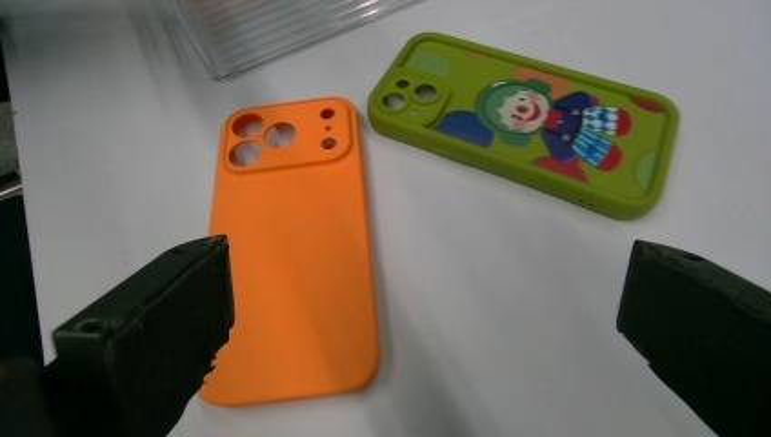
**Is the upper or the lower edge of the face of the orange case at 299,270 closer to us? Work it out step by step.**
Normal (right, down, forward): (-0.08, -0.45, -0.89)
Result: lower

